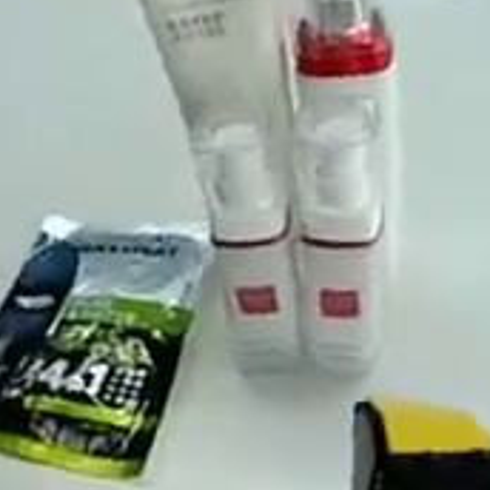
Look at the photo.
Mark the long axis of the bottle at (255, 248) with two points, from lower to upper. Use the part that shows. (265, 375) and (237, 122)
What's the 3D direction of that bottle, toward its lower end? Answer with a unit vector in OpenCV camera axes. (0.11, 0.80, 0.59)
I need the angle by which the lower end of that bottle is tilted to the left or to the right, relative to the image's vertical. 6 degrees to the right
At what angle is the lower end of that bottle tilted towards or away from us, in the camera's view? 38 degrees away from us
